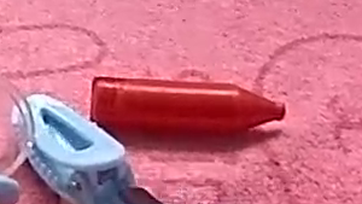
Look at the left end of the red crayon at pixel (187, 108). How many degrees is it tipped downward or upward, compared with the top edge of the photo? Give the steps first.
Ends: left (91, 102); right (284, 112)
Result: up by 3°
